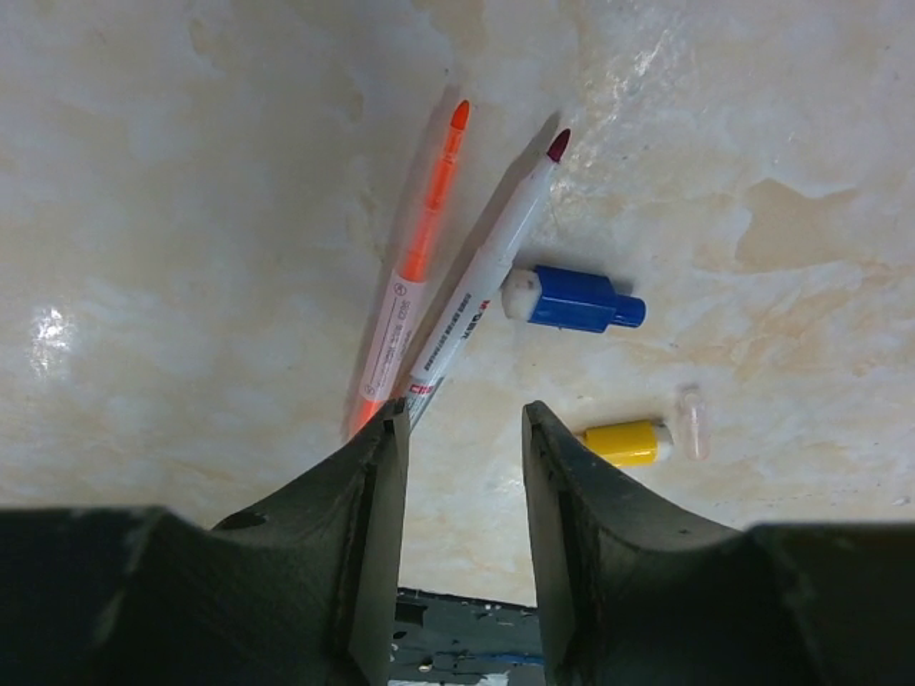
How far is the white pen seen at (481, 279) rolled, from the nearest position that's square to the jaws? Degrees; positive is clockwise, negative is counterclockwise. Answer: 26
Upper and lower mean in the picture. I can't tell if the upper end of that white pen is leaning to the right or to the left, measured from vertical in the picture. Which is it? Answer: To the right.
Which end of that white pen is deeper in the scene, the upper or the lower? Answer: The lower end.
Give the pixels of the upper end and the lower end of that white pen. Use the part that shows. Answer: (567, 129) and (400, 422)
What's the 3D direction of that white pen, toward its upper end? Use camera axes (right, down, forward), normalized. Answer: (0.41, -0.71, -0.58)
